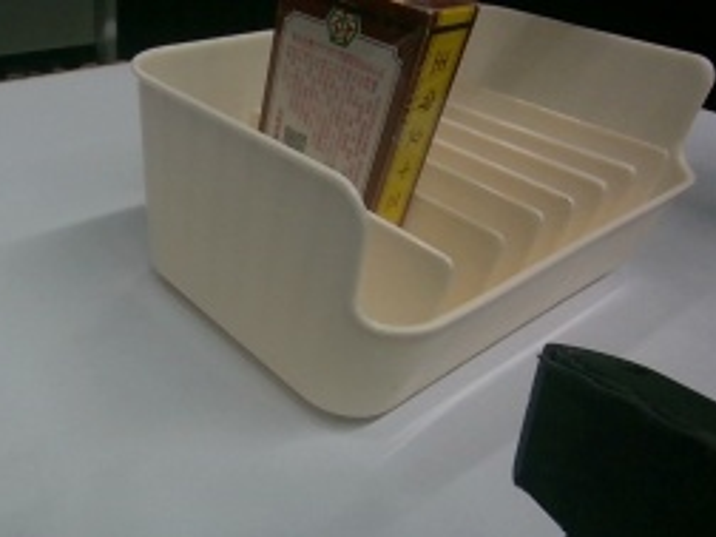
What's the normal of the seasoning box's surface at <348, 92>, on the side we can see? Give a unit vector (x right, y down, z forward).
x=-0.57, y=0.25, z=-0.78
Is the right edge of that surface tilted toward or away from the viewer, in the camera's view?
Toward.
